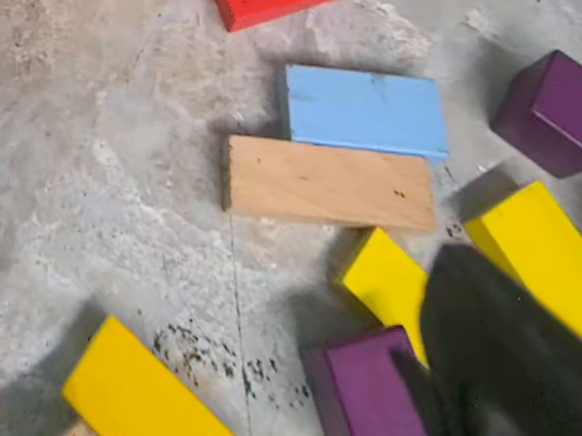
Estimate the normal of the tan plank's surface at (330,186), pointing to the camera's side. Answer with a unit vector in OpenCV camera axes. x=0.27, y=-0.13, z=-0.95
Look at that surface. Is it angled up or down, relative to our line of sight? up
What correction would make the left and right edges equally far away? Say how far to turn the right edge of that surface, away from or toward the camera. turn it toward the camera by 18 deg
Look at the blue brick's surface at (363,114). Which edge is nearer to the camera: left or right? the left edge
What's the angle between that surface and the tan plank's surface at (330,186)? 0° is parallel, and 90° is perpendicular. 1 deg
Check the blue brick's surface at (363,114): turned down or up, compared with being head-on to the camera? up
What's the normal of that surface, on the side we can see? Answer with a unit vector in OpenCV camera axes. x=0.27, y=-0.14, z=-0.95
